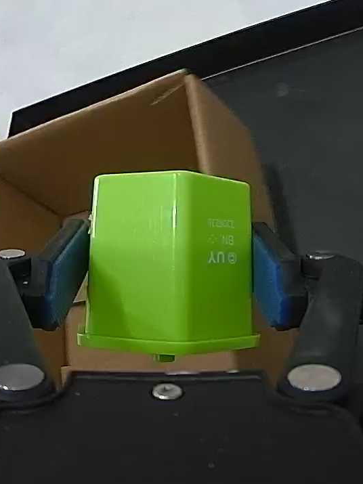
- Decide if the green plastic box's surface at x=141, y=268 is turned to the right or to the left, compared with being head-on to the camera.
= to the left
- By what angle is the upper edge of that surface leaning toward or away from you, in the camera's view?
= 5 degrees away from me
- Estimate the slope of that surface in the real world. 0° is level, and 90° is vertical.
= 10 degrees
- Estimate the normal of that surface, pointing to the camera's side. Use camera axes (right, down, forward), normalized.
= [-0.41, -0.13, -0.90]
